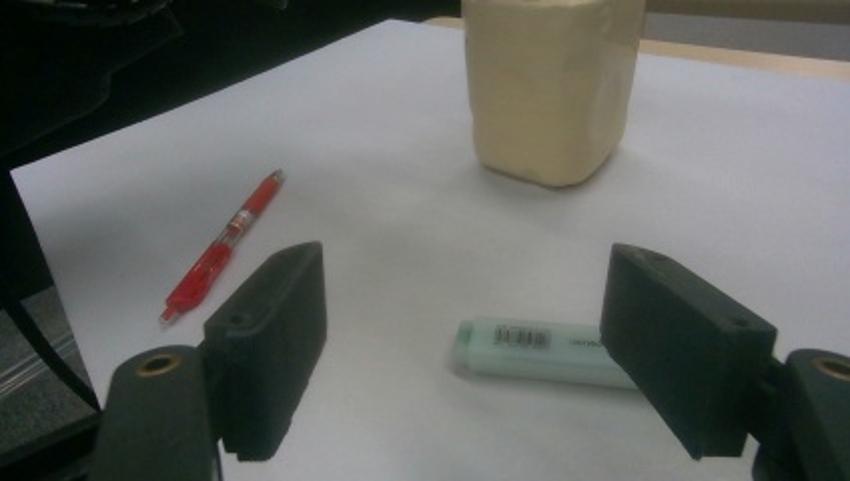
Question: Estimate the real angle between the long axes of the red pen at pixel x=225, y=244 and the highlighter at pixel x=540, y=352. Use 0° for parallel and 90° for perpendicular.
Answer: 85°

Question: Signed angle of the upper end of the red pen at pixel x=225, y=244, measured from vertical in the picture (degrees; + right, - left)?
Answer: 37

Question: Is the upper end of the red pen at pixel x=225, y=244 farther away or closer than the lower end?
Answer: farther away

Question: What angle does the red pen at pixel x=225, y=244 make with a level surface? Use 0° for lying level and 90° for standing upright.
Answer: 1°

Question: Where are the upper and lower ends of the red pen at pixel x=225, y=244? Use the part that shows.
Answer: x=280, y=170 and x=165, y=325

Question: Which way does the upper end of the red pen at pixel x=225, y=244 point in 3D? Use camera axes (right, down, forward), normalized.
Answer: (0.17, -0.67, 0.73)

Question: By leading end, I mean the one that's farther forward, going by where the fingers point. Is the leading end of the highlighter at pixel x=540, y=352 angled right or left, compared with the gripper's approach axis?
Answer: left

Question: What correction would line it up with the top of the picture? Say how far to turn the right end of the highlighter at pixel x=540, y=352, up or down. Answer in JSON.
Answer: {"turn": "up", "degrees": 7}

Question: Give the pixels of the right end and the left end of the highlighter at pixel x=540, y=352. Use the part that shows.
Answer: x=635, y=364 and x=454, y=341

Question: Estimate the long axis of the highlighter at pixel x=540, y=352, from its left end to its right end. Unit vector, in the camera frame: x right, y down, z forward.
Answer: (0.96, 0.06, -0.29)

